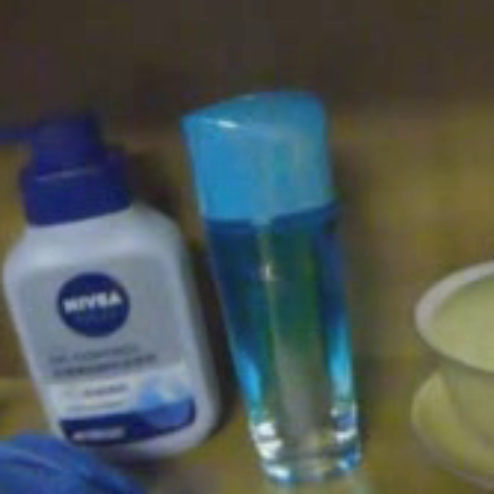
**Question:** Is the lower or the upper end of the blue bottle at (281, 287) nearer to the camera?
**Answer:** upper

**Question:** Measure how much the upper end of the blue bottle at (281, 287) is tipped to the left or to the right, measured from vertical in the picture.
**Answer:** 8° left

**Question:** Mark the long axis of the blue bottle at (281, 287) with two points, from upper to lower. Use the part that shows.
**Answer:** (257, 93) and (311, 481)

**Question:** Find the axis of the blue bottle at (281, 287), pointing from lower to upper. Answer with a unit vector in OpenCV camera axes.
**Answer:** x=-0.12, y=-0.89, z=-0.45

